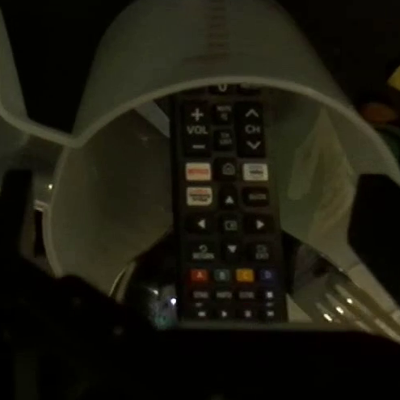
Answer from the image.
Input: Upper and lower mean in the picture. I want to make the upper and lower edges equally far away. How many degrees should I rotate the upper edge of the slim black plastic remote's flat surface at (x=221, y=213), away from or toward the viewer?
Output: Turn it 6 deg toward the viewer.
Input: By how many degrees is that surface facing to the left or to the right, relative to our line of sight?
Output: 14 deg right.
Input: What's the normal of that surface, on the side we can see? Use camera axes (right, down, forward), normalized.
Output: [0.21, -0.12, -0.97]
